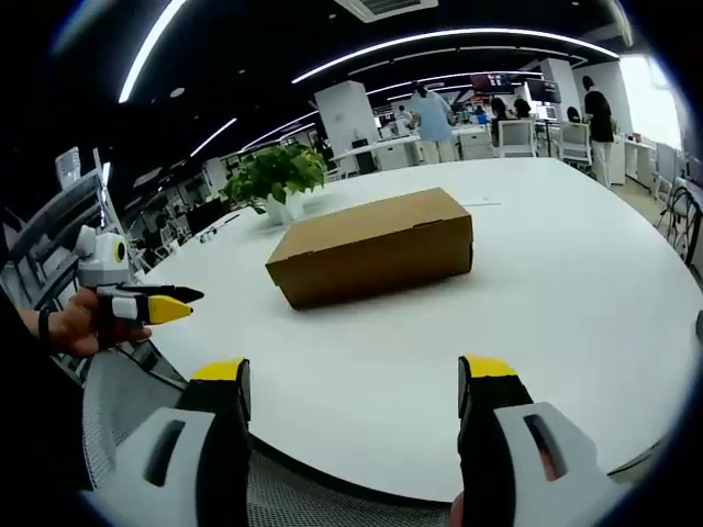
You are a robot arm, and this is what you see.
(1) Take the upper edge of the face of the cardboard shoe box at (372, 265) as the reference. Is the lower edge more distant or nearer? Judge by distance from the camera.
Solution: more distant
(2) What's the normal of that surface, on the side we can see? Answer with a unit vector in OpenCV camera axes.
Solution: (-0.06, 0.55, -0.83)
